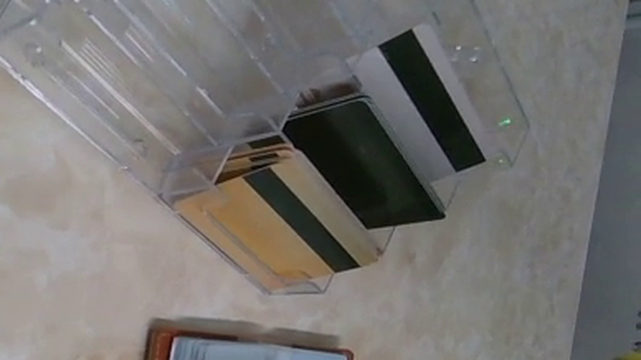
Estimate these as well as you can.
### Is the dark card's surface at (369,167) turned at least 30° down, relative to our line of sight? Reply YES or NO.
YES

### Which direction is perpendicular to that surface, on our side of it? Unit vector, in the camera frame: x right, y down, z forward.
(0.03, 0.78, -0.63)

